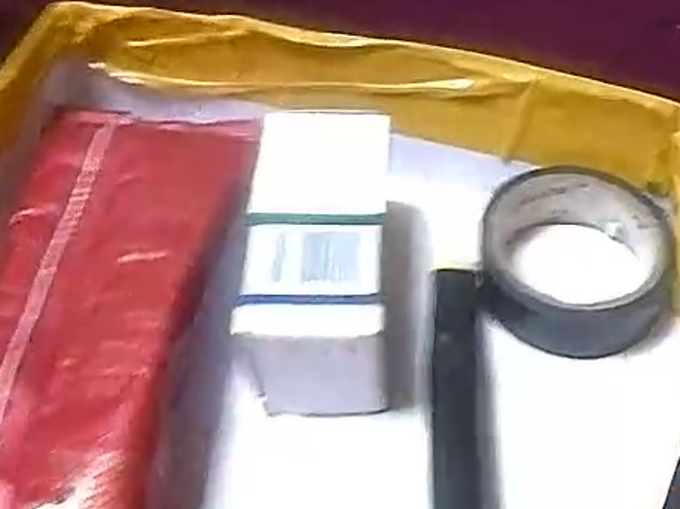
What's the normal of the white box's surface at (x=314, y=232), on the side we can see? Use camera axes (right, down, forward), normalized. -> (-0.06, -0.64, -0.77)
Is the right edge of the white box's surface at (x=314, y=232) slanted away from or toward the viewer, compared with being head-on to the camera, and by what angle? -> Toward by 5 degrees
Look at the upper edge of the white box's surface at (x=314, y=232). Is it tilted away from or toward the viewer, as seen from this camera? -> Away
